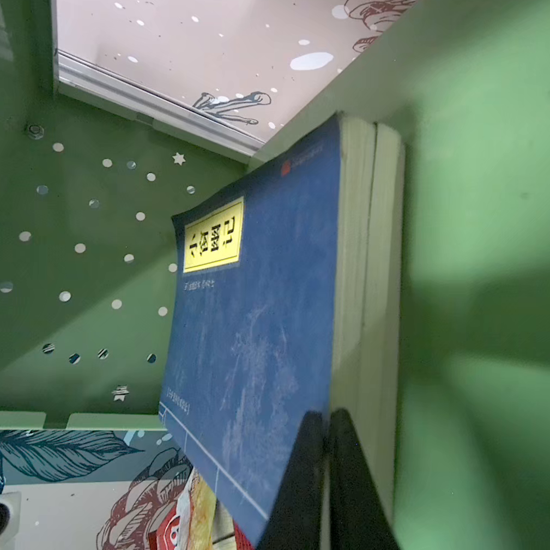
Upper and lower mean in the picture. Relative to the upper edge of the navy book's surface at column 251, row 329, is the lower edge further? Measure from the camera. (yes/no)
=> No
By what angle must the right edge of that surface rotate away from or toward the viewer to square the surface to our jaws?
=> Turn it 56 degrees away from the viewer
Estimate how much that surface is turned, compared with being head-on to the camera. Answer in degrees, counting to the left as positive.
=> 66
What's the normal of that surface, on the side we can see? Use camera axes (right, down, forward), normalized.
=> [-0.89, -0.13, -0.44]
